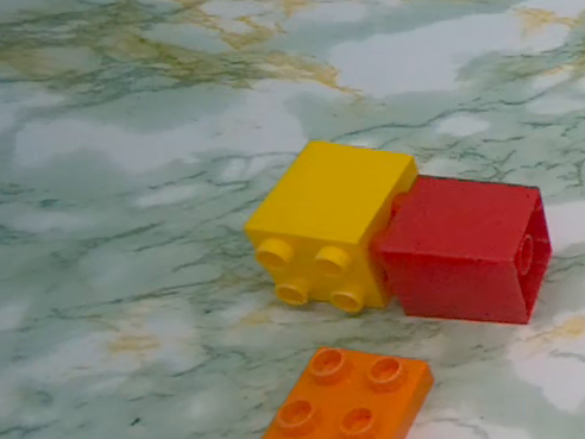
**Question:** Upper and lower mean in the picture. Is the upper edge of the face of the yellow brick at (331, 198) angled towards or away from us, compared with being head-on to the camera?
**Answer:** Away.

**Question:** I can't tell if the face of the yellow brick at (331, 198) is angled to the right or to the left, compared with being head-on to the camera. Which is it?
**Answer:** Left.

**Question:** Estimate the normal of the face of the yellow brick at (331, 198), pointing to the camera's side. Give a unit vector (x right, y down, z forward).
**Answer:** x=-0.28, y=-0.71, z=-0.64

